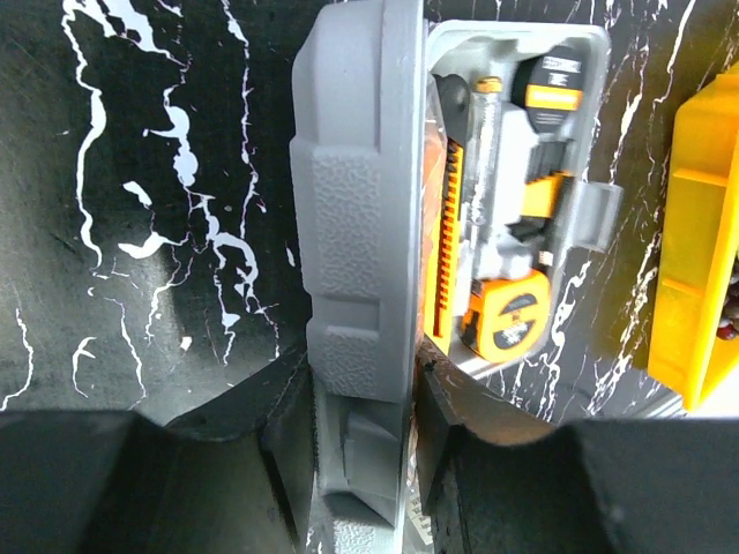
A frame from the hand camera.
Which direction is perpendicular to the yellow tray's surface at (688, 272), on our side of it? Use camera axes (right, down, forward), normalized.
[-0.89, 0.46, -0.08]
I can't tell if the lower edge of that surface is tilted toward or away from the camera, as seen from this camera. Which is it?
Away
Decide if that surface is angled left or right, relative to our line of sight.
Left
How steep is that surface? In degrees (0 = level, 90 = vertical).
76 degrees
